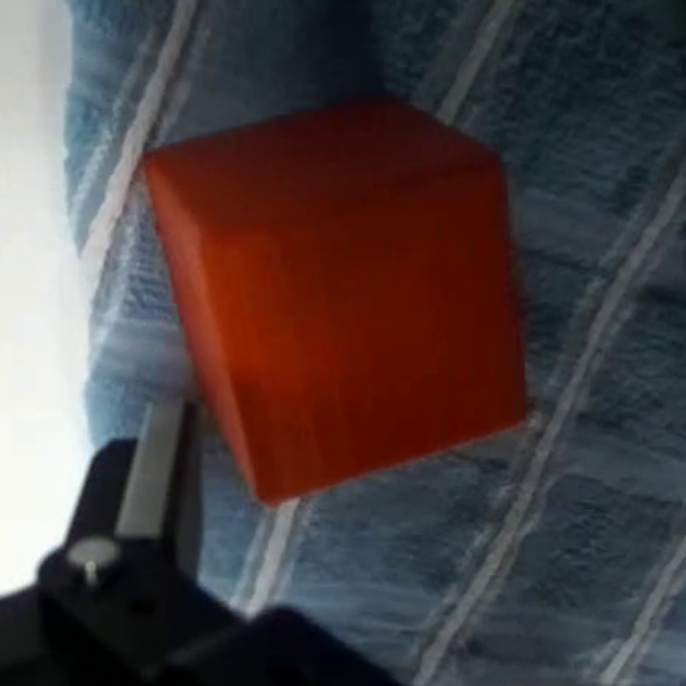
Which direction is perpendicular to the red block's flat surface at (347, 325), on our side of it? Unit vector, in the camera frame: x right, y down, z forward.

x=0.27, y=0.40, z=-0.88

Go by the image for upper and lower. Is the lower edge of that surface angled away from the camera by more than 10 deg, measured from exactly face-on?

Yes.

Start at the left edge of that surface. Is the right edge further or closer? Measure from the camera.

Further.

